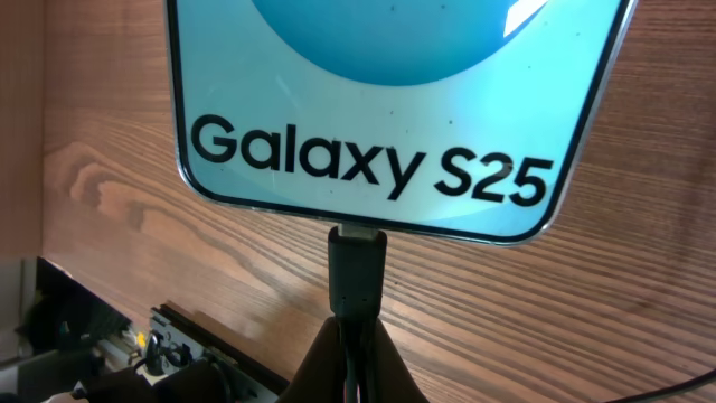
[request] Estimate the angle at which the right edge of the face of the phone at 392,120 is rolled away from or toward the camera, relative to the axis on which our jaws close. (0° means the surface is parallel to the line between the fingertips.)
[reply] Toward the camera by 6°.
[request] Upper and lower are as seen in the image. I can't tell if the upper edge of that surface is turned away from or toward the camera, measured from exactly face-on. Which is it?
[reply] Toward the camera.
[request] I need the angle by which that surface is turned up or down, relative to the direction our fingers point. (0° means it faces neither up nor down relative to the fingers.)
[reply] Up by 4°.
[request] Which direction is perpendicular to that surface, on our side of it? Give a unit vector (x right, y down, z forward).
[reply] [-0.09, 0.36, -0.93]
